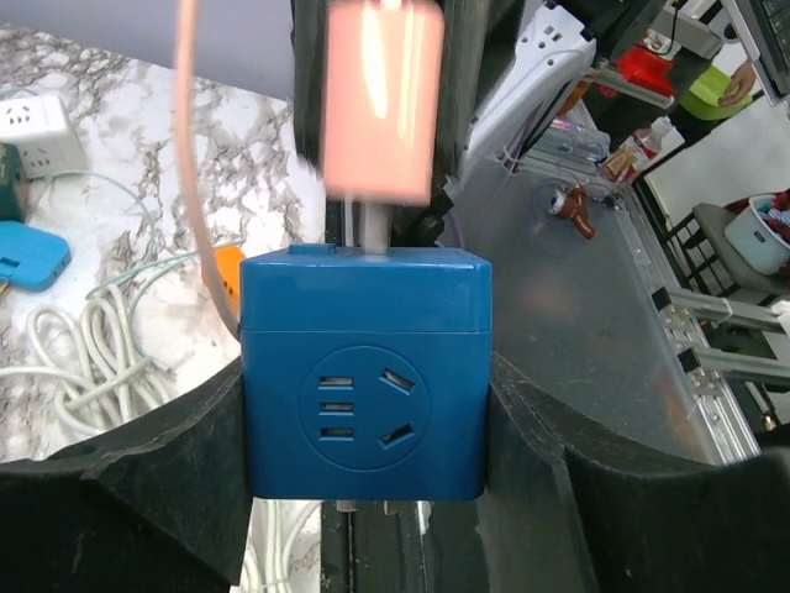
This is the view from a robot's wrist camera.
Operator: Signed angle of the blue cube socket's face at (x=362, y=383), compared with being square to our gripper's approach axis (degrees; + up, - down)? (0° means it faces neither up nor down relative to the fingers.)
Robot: 41
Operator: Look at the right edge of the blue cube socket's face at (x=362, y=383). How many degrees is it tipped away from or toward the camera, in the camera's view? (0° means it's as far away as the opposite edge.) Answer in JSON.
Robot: {"direction": "toward", "degrees": 4}
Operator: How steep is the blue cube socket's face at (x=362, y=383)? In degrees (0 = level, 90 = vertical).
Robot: 48°
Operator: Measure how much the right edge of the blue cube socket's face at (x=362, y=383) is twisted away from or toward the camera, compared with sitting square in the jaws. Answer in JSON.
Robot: {"direction": "none", "degrees": 0}
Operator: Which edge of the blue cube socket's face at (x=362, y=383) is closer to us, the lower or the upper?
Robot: the upper edge
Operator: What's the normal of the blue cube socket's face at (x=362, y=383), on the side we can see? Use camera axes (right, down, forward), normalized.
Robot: [0.00, 0.14, -0.99]
